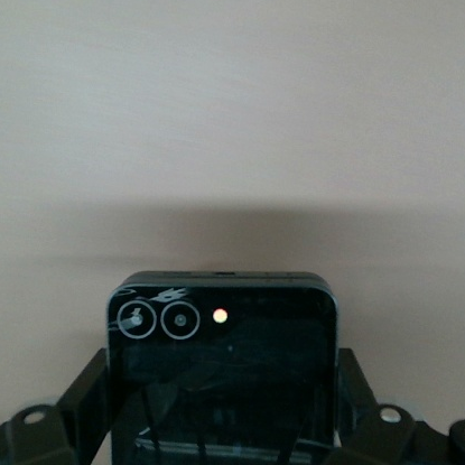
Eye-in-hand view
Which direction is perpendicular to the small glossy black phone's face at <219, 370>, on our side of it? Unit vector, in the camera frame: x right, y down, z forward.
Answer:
x=-0.04, y=0.07, z=-1.00
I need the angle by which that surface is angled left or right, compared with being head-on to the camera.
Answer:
4° left
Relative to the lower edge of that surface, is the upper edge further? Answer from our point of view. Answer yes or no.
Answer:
no
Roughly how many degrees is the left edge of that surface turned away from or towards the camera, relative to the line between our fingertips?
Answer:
1° towards
